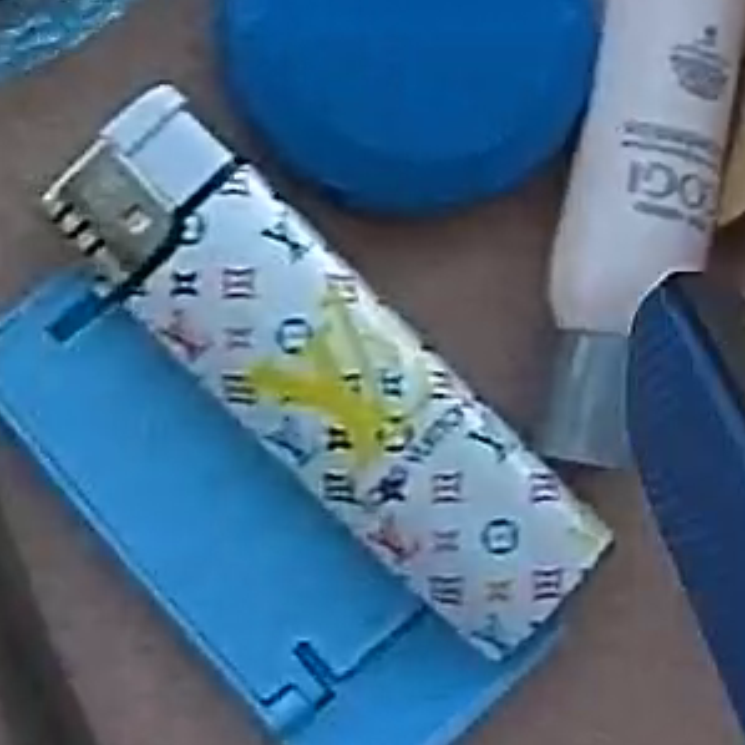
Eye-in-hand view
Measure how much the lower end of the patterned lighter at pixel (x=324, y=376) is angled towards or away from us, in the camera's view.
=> away from us by 5 deg
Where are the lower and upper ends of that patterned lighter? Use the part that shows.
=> (x=560, y=609) and (x=92, y=137)
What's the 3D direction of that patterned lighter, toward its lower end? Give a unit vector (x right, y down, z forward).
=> (0.70, 0.71, 0.10)
